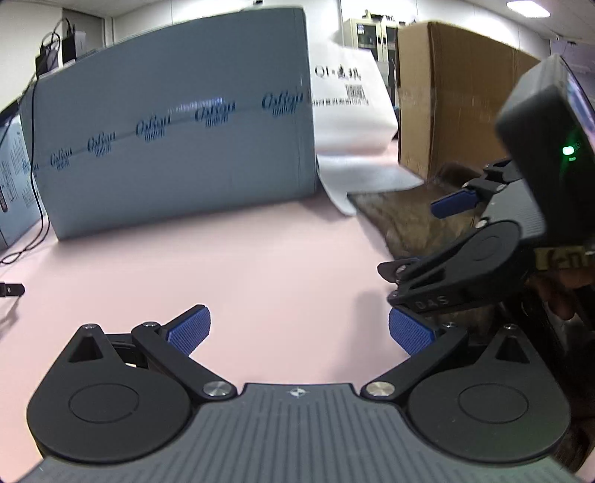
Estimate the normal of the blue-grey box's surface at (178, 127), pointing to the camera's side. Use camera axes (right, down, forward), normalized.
[0.14, 0.51, -0.85]

